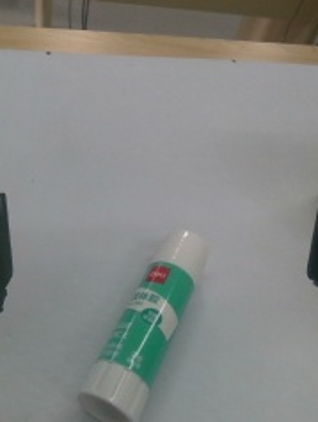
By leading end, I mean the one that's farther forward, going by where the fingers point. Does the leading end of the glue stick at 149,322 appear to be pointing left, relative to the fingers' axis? No.
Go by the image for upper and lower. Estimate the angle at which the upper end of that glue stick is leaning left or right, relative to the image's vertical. 26° right.
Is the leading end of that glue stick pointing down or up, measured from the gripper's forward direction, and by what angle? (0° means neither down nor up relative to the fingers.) 24° up.
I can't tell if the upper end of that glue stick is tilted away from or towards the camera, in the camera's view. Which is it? Away.
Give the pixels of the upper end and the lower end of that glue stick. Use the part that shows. 192,233 and 100,420
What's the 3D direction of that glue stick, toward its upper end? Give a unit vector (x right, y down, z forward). [0.37, -0.61, 0.70]
